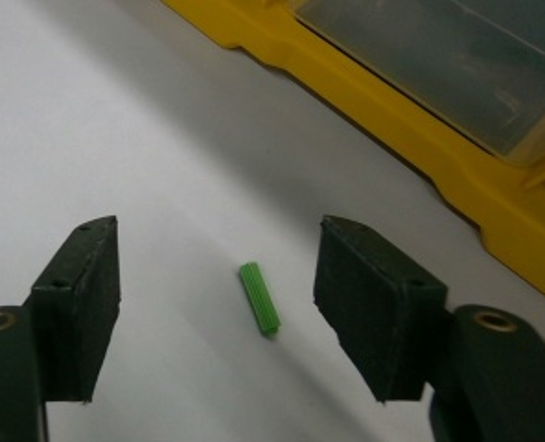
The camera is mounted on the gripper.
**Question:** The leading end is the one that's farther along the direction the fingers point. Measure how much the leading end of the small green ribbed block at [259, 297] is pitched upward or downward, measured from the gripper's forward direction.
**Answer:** Upward by 48°.

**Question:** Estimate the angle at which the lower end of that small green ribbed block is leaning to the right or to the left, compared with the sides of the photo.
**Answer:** To the right by 20°.

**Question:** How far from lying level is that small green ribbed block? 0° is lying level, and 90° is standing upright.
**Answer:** 0°.

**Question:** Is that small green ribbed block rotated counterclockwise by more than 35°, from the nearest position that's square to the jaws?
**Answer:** No.

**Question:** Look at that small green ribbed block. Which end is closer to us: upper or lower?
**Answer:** The lower end.

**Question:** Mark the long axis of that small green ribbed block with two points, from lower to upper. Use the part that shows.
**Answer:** [272, 333] and [246, 263]

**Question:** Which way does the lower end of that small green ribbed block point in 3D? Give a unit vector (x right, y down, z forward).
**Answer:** (0.36, 0.87, -0.33)

